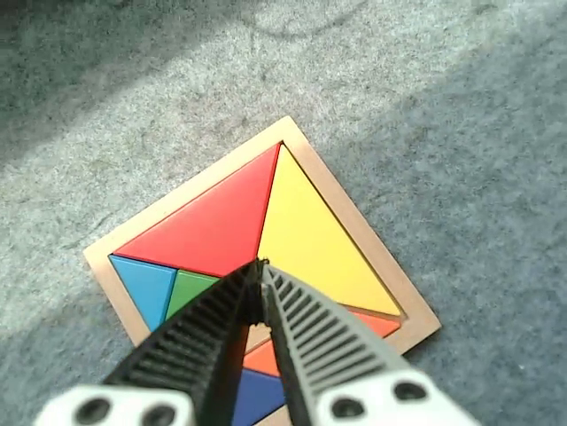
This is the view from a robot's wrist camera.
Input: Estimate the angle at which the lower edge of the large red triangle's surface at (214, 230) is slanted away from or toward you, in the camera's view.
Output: toward by 8 degrees
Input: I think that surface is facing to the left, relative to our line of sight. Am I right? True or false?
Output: true
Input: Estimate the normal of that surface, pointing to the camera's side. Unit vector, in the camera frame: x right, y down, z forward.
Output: (-0.10, -0.18, -0.98)
